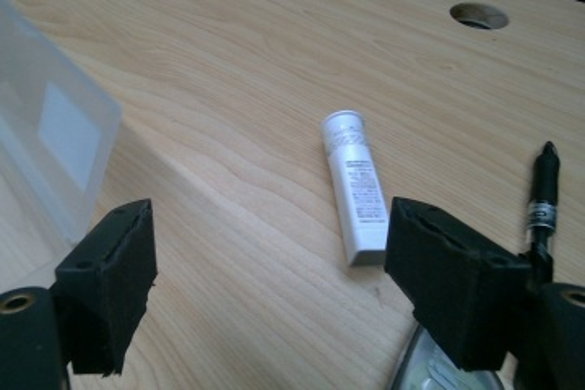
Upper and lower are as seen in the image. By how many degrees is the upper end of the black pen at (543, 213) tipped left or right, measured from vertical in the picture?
right by 5°

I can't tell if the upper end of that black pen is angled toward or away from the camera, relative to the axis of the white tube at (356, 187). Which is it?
away

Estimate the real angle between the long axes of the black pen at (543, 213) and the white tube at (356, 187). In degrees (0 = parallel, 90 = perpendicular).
28°

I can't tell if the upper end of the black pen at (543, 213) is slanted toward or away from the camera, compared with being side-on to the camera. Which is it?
away

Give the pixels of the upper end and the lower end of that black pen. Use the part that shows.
(549, 142) and (536, 285)

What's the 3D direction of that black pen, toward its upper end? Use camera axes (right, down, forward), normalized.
[0.40, -0.74, 0.54]

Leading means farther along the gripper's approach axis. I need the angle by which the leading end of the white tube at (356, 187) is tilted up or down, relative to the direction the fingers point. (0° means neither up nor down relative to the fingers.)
up by 39°

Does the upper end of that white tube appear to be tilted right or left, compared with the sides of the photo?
left

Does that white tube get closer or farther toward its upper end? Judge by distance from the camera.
farther

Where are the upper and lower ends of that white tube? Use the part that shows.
(340, 111) and (371, 265)

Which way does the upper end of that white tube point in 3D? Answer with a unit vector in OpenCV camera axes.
[-0.07, -0.84, 0.54]

